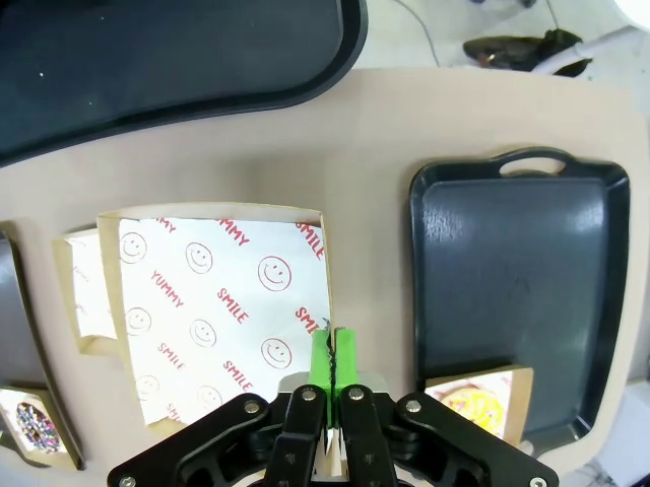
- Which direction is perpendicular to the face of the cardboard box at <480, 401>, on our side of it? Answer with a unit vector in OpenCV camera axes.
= x=0.05, y=0.01, z=-1.00
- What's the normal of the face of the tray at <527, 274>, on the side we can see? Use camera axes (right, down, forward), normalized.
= x=0.00, y=0.17, z=-0.99
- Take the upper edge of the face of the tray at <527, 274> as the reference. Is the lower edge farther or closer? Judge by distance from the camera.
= farther
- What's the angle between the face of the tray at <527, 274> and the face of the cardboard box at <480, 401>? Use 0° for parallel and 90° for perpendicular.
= 9°
